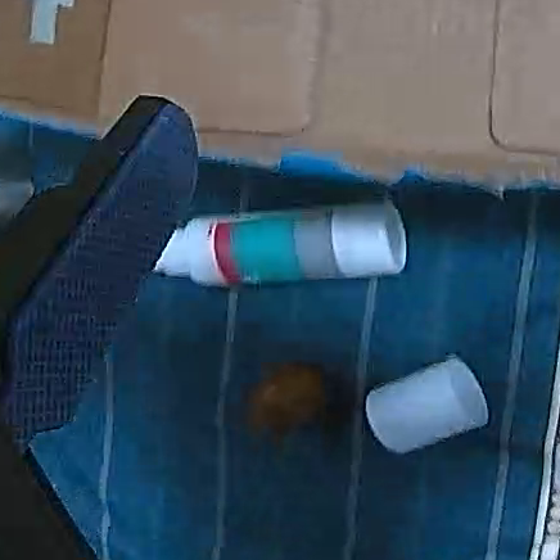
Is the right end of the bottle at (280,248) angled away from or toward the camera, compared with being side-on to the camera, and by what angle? Toward by 25°
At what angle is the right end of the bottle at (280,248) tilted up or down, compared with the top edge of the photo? Up by 4°
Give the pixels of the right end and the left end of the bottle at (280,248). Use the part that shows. (406,236) and (153,254)
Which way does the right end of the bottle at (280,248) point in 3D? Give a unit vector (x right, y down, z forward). x=0.91, y=-0.08, z=-0.41
